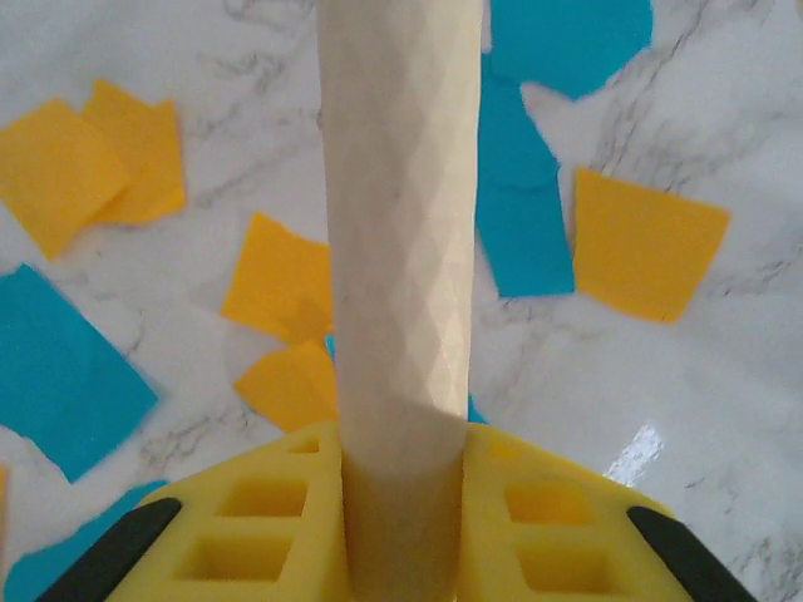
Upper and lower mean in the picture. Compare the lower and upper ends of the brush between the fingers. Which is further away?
lower
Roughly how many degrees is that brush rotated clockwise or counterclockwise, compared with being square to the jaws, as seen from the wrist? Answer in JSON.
{"direction": "none", "degrees": 0}
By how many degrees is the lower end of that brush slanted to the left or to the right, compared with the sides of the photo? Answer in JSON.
{"direction": "none", "degrees": 0}
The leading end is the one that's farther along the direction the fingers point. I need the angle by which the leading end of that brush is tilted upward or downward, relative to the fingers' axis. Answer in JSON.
{"direction": "up", "degrees": 73}
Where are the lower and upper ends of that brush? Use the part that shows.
column 400, row 601 and column 400, row 0
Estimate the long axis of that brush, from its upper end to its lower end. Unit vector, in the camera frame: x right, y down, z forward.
[0.00, 0.98, 0.22]
